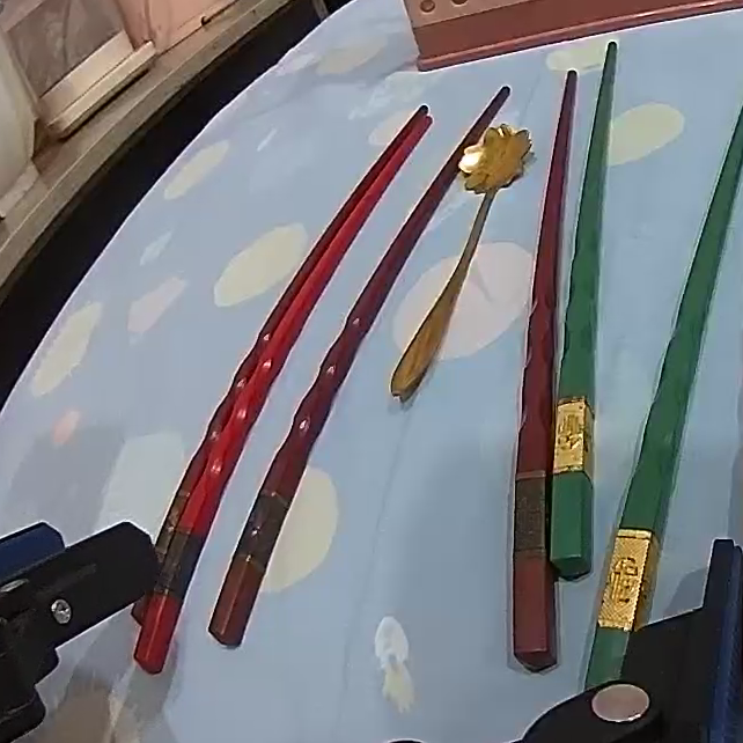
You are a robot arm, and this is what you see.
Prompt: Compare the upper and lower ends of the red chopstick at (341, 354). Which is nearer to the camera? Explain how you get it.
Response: Ends: upper (507, 87); lower (223, 644)
Axis, lower to upper (right, down, forward): [0.38, -0.76, 0.53]
Result: the lower end

